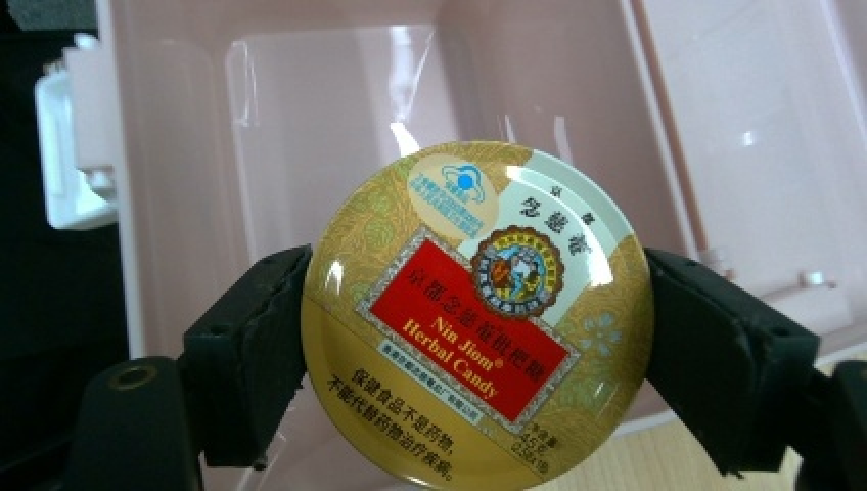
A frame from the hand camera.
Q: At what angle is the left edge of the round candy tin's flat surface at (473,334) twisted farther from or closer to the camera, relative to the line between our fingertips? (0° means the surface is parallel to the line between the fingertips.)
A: Closer by 1°
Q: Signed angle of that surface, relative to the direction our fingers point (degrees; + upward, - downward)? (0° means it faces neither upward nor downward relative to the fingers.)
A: 16
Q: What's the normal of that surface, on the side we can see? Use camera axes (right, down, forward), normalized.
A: x=0.03, y=0.03, z=-1.00
